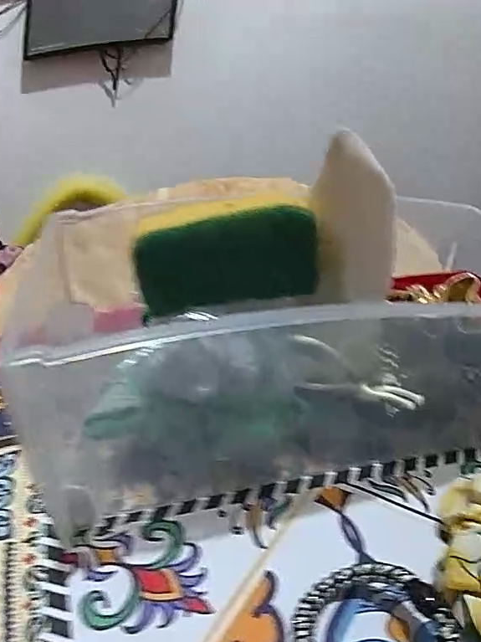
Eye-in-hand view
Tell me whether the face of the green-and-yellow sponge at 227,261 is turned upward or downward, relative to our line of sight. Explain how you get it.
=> Normal (right, down, forward): [0.17, 0.48, -0.86]
Result: downward
